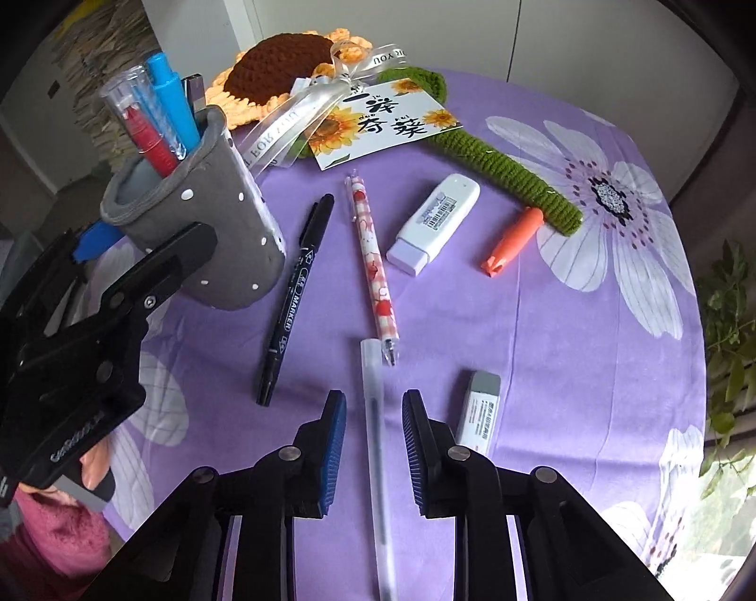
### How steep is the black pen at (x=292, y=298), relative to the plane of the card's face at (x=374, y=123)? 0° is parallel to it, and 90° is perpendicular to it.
8 deg

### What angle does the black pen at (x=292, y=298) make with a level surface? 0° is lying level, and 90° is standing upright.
0 deg

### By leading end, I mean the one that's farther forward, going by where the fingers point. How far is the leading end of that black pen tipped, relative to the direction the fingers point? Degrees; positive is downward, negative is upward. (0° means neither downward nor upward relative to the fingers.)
-55

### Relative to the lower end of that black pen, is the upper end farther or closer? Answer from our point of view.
farther

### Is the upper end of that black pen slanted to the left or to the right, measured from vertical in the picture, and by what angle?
to the right by 17 deg

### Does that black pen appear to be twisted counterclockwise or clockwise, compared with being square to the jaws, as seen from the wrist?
clockwise

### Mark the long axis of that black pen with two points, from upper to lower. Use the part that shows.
(x=329, y=193) and (x=263, y=406)

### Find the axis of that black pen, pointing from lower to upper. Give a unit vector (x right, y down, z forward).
[0.18, -0.90, 0.41]

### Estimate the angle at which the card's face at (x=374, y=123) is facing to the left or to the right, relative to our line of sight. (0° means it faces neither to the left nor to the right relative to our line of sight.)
to the left by 8 deg

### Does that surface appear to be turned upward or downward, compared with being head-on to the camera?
upward

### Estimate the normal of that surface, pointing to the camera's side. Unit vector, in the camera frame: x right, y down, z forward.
[-0.07, -0.29, -0.95]

